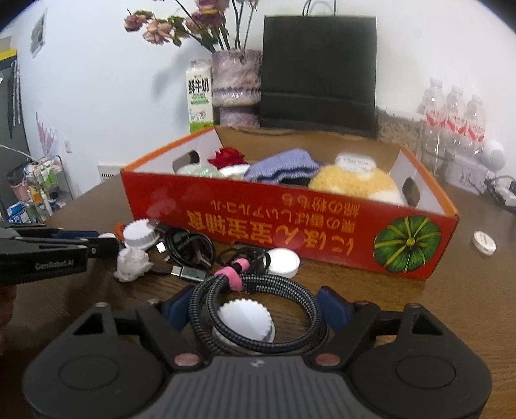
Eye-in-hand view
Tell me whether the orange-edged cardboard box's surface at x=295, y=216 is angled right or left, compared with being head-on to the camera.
left
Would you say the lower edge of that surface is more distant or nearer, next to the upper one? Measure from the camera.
more distant
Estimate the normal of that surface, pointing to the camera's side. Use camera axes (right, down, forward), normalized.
(-0.31, 0.51, -0.80)
